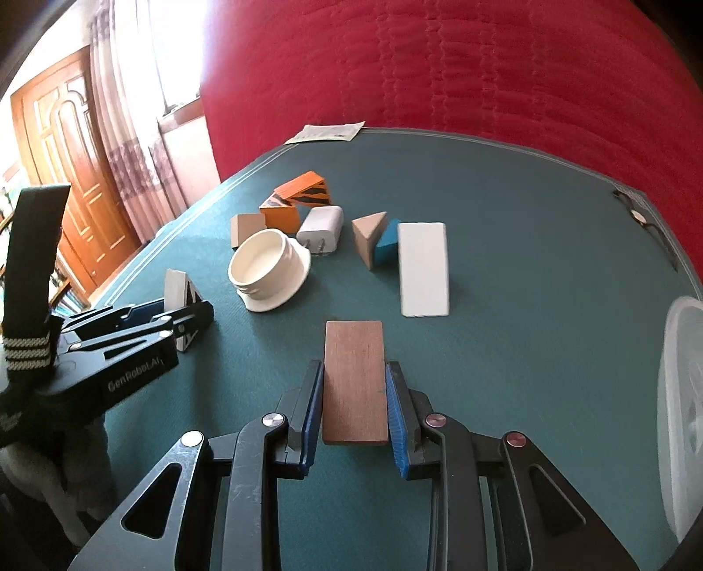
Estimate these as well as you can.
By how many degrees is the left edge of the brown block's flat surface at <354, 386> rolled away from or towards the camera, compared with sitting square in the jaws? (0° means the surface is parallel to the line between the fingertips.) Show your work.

Normal (right, down, forward): (-0.06, -0.64, -0.77)
Line between the fingertips: (1.00, 0.00, 0.00)
Result: away by 3 deg

